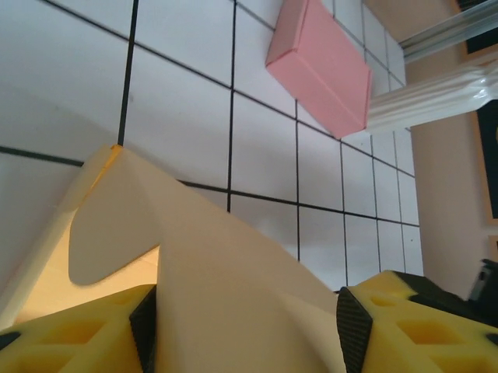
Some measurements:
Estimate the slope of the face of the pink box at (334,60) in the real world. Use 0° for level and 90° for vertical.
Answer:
1 degree
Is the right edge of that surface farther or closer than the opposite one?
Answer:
farther
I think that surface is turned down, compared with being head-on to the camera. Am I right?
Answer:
no
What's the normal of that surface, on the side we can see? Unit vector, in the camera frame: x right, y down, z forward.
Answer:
x=0.68, y=-0.13, z=-0.72
